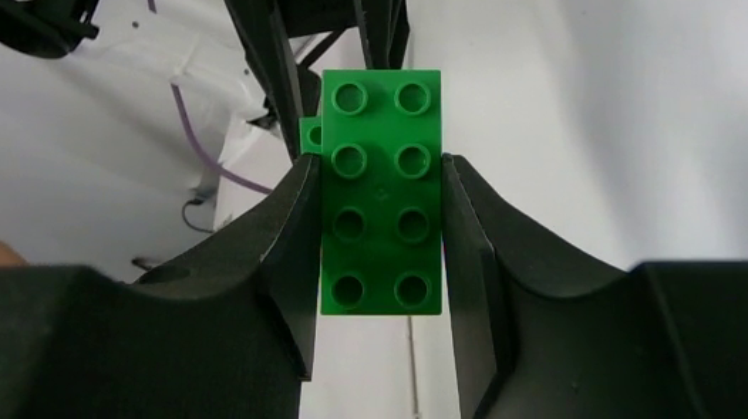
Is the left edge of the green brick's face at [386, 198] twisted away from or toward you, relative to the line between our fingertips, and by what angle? Toward by 4°
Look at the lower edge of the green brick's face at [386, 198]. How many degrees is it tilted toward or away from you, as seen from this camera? Away by 13°
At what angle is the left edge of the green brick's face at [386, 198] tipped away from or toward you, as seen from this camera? Toward by 4°
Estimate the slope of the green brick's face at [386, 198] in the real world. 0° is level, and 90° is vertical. 66°
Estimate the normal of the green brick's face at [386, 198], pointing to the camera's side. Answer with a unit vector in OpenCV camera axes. x=0.05, y=0.25, z=-0.97
